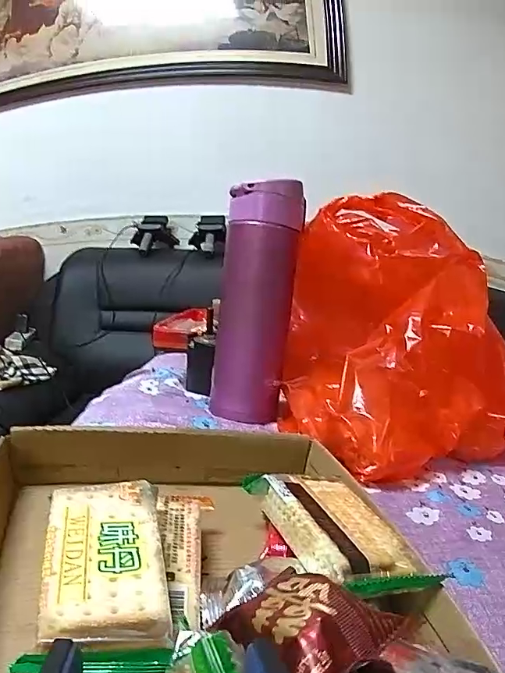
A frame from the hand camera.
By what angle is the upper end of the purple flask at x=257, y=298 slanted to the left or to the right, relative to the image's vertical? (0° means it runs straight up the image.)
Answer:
6° right
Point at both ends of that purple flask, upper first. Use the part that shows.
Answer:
x=267, y=175 and x=243, y=423
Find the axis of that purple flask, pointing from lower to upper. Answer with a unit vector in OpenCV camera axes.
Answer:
[0.12, -0.99, -0.04]
